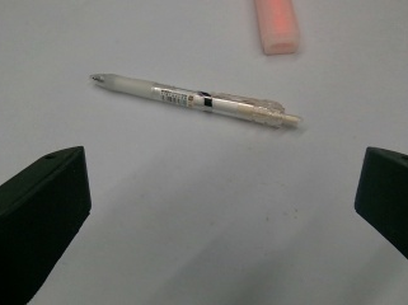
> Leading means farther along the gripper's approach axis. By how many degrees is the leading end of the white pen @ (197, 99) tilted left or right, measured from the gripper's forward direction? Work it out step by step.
Ends: left (90, 79); right (300, 119)
Axis, right to left (right, down, forward): (-0.94, -0.23, 0.24)
Fingers: (-0.01, -0.30, 0.95)
Result: 72° left
